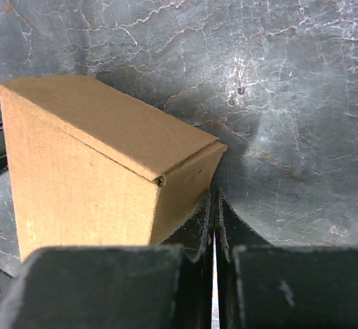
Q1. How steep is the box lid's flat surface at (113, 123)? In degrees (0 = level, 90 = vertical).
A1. 90°

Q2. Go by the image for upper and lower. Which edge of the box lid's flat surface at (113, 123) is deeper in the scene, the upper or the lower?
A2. the upper edge

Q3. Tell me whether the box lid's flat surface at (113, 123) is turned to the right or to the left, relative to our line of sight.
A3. to the right

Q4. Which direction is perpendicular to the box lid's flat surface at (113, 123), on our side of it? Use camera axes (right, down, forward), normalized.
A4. [0.22, -0.83, -0.52]

